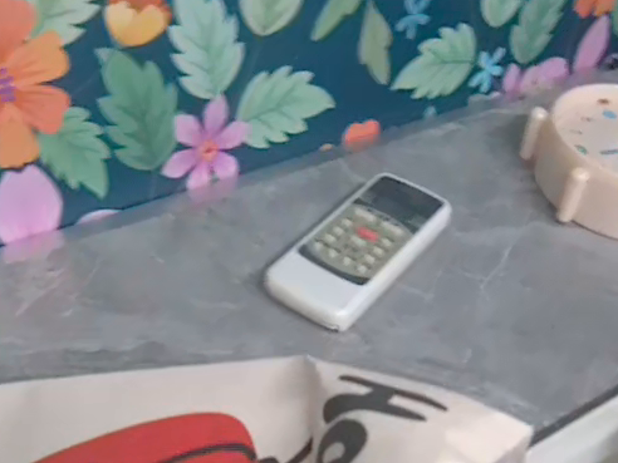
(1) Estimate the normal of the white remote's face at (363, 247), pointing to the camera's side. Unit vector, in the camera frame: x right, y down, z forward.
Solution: [0.12, -0.80, -0.59]
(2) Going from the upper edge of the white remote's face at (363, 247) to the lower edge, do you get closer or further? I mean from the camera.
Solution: Closer
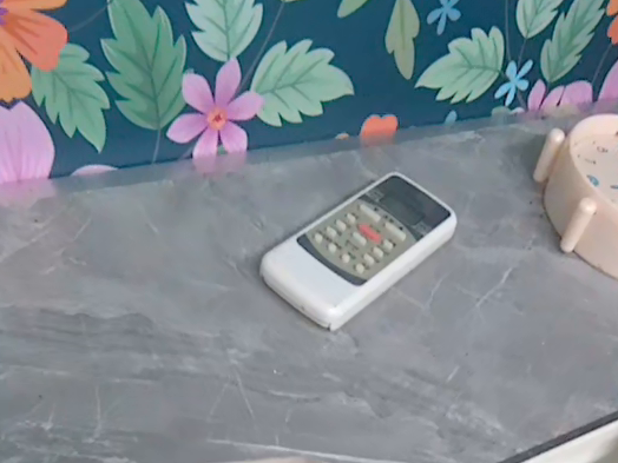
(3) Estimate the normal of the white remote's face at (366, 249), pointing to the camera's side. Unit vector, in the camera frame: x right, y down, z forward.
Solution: [0.20, -0.77, -0.60]
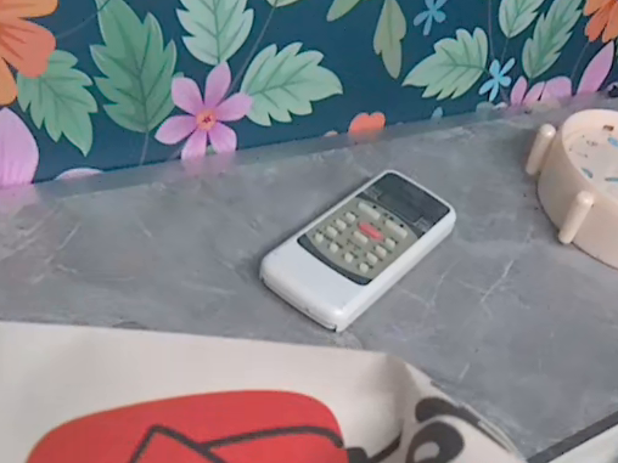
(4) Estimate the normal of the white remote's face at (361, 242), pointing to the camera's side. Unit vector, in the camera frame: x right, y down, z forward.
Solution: [0.20, -0.78, -0.59]
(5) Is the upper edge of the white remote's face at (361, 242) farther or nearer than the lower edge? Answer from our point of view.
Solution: Farther
